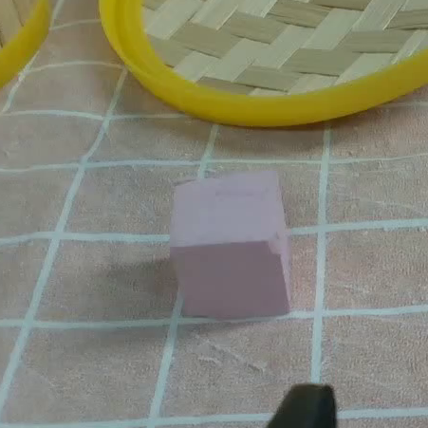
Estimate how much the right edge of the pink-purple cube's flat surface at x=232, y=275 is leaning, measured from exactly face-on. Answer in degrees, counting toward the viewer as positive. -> 8
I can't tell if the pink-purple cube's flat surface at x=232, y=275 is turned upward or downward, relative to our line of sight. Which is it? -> Down.
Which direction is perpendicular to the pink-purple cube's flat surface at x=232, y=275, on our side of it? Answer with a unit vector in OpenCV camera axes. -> x=-0.11, y=0.65, z=-0.75
